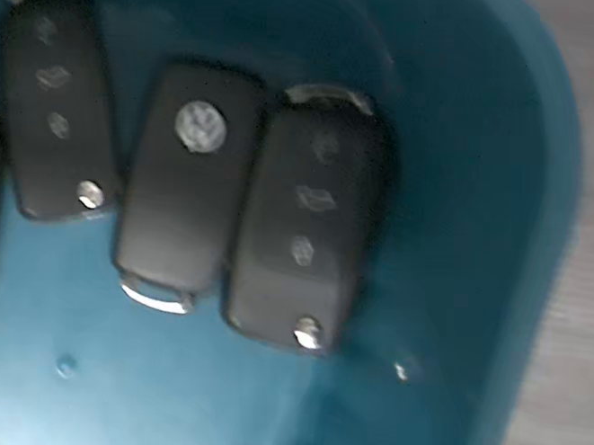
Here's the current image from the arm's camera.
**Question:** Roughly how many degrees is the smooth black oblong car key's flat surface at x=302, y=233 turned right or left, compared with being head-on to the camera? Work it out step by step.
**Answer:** Normal (right, down, forward): (0.20, 0.09, -0.98)
Result: 12° right

